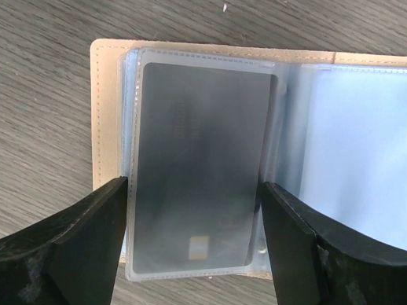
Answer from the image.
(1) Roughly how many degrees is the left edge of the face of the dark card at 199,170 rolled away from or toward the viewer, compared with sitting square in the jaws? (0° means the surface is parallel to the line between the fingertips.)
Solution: 4° toward
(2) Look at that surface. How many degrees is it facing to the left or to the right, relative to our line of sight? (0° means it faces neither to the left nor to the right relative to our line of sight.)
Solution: 4° right
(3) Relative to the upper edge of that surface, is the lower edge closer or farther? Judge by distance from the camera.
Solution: farther
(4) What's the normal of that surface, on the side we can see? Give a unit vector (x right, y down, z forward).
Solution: x=0.08, y=0.25, z=-0.96
